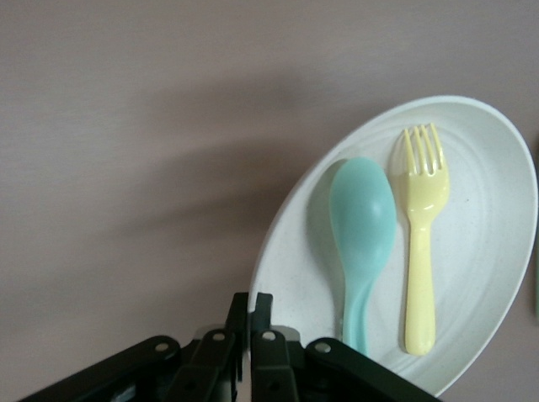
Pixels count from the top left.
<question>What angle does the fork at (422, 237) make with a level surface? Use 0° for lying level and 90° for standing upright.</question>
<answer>6 degrees</answer>
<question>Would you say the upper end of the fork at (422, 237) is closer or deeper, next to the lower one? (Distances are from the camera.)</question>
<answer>closer</answer>
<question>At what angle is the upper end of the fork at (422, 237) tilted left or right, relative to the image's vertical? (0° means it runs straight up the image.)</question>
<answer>right by 3 degrees</answer>
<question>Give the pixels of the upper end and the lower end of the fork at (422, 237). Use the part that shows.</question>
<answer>(427, 124) and (416, 355)</answer>
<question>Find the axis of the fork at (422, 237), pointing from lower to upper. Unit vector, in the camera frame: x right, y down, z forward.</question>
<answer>[-0.13, -0.93, -0.36]</answer>
